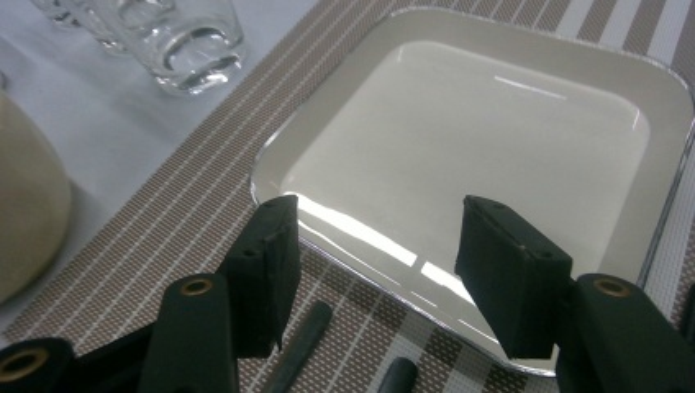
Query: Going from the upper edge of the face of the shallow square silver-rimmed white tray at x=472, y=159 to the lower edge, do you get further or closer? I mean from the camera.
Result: closer
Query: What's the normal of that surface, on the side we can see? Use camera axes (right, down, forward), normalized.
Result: (-0.15, -0.48, -0.86)
